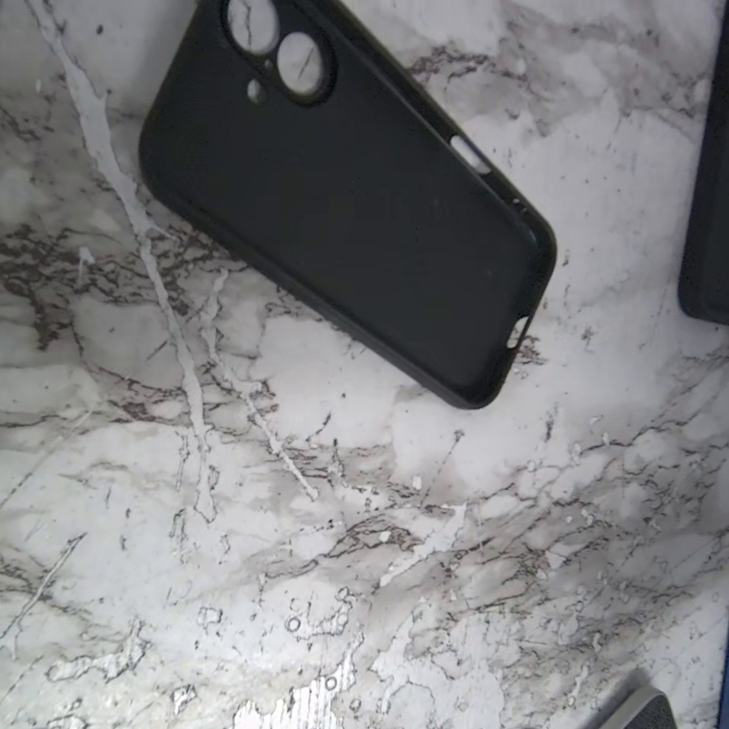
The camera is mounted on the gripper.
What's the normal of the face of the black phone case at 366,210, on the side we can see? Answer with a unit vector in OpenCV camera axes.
(0.52, 0.02, -0.86)
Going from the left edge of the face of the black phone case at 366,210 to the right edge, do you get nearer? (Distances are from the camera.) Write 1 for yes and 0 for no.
0
